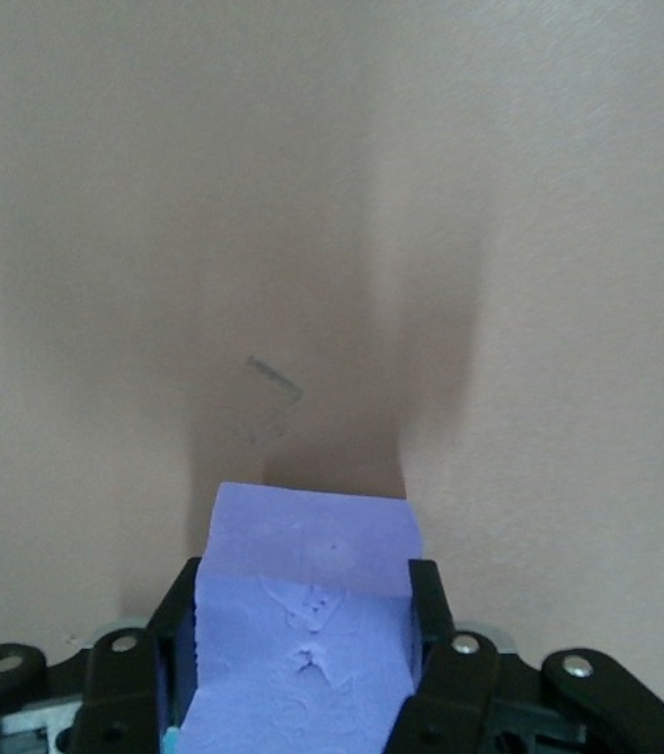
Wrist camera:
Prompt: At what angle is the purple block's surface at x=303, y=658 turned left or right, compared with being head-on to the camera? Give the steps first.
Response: Normal (right, down, forward): (0.06, 0.14, -0.99)
Result: right by 2 degrees

